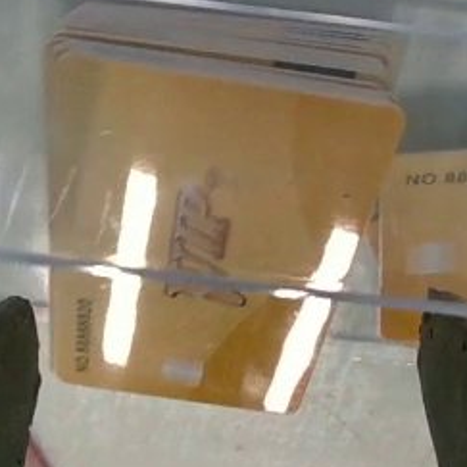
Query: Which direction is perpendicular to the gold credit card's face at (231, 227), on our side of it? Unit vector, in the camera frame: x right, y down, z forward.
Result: (-0.09, 0.65, -0.75)
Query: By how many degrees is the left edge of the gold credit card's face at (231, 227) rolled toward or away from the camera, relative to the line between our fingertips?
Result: 5 deg away
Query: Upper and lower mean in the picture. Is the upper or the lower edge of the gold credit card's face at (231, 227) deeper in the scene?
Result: lower
